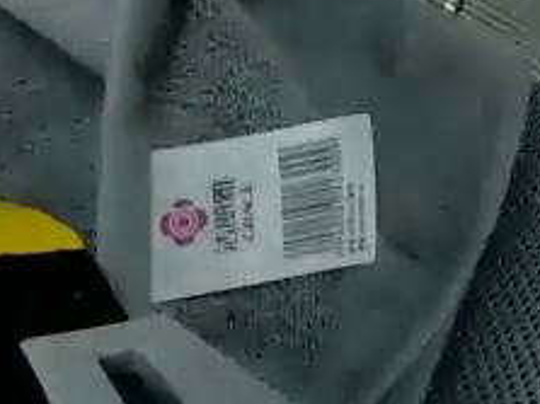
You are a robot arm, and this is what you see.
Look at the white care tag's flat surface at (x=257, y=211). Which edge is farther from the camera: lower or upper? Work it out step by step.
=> Normal (right, down, forward): x=0.35, y=-0.19, z=-0.92
Result: Upper.
